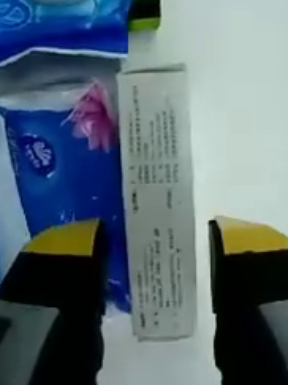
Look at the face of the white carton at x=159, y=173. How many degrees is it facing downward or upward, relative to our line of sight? Down by 6 degrees
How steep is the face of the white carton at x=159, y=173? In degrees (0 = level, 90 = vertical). 3 degrees
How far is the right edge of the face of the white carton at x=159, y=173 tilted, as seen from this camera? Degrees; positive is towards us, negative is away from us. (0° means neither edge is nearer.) 0
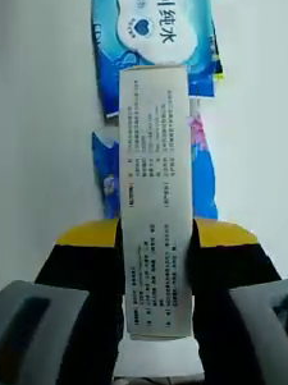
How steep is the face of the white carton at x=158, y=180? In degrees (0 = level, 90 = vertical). 8 degrees
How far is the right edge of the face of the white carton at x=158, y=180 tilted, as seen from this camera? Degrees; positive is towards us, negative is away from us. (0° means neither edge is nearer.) 6
